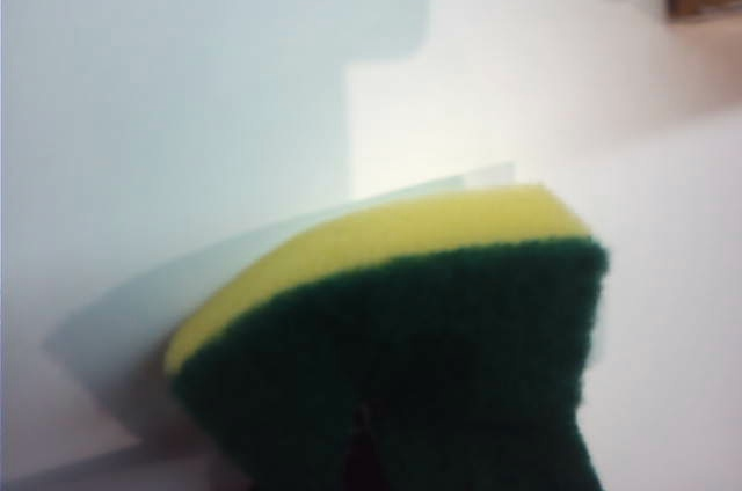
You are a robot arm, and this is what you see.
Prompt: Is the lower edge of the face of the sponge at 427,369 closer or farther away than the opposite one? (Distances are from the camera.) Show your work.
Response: Normal (right, down, forward): x=0.35, y=0.21, z=-0.91
Result: Farther away

